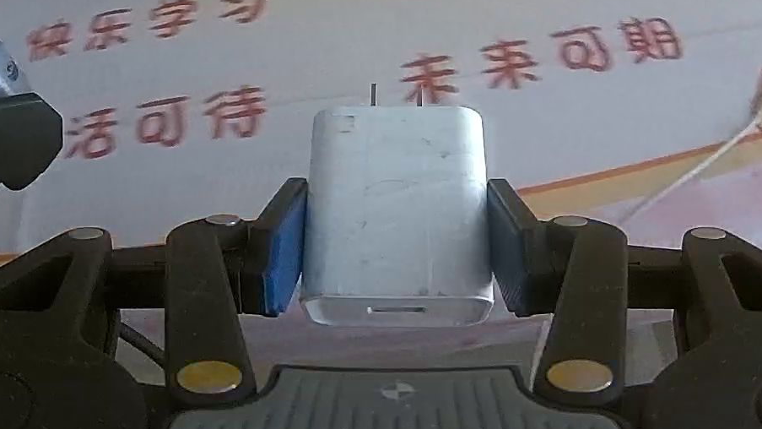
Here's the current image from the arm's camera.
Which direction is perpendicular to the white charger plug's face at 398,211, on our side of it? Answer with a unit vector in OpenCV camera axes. x=0.02, y=-0.39, z=-0.92
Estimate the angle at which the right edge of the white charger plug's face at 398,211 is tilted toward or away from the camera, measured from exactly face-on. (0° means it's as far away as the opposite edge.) away by 3°
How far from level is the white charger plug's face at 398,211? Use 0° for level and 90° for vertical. 6°
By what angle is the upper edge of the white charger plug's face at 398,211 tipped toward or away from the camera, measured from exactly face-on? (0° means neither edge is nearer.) away by 23°
